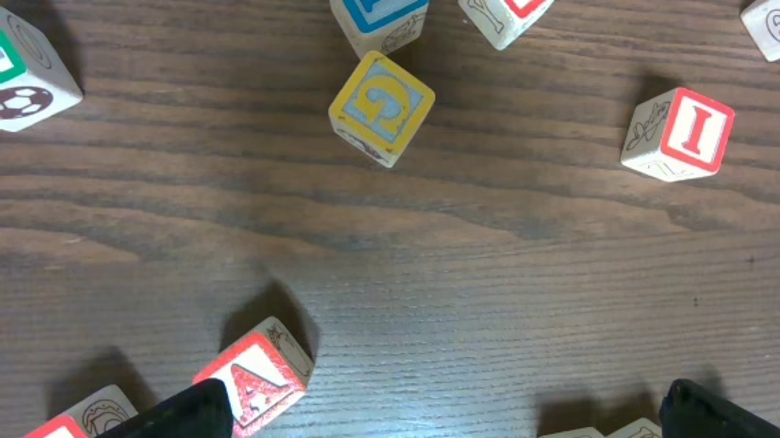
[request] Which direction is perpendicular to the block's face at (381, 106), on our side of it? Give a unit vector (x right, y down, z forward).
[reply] [0.07, -0.01, -1.00]
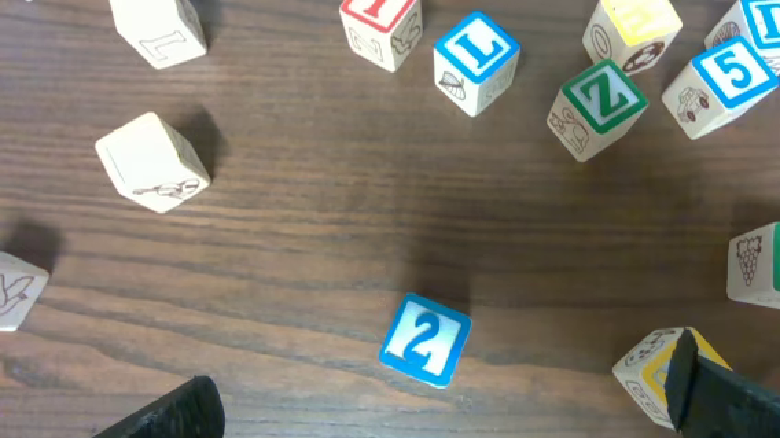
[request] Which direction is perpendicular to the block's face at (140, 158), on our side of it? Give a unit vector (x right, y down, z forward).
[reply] [-0.08, -0.27, -0.96]
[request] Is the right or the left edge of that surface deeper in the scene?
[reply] Left
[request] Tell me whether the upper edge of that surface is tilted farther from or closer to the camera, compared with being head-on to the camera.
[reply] Farther
